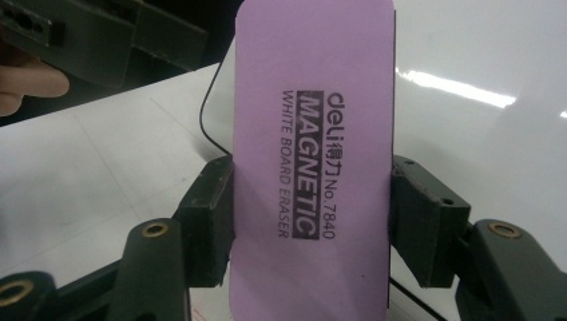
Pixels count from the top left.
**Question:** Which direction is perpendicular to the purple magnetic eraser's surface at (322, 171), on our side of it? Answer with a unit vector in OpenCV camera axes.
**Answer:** [-0.10, 0.08, -0.99]

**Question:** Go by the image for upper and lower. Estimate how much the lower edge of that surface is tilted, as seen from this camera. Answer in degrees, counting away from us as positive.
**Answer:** 7

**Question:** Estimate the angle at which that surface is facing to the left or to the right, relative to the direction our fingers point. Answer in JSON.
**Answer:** {"direction": "left", "degrees": 7}

